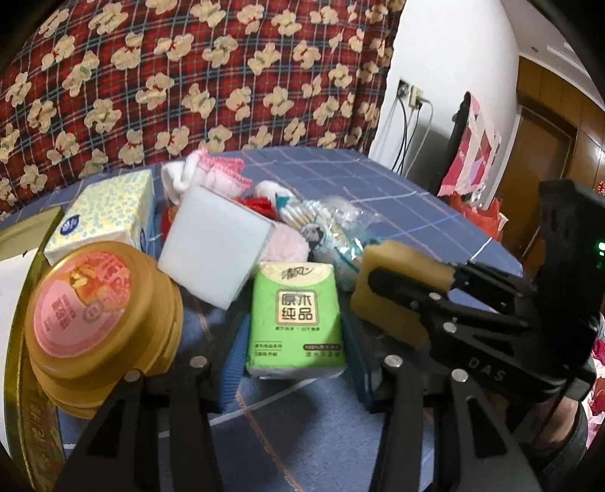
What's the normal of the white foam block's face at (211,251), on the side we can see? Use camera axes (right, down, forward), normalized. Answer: [0.04, 0.21, -0.98]
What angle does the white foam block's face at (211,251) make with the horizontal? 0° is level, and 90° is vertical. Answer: 65 degrees.
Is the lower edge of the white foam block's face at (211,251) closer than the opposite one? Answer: No.
